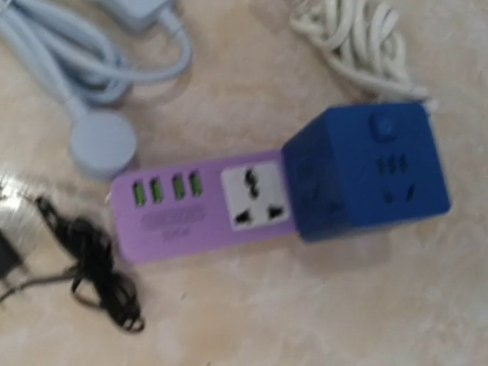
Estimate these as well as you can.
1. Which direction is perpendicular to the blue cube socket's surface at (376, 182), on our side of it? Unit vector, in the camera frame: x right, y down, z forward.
(0.26, -0.23, -0.94)
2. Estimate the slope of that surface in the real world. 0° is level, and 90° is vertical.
3 degrees
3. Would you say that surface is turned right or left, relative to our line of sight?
Right
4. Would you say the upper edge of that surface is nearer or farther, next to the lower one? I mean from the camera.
Farther
